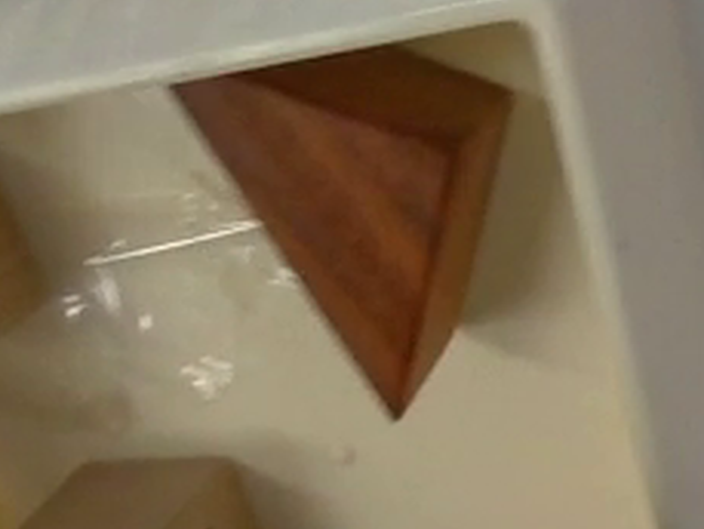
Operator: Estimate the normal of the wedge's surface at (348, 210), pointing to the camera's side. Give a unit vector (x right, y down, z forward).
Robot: [-0.29, 0.39, -0.87]
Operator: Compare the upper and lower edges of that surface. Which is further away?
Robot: the lower edge
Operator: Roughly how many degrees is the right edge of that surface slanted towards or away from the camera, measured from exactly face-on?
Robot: towards the camera by 18°
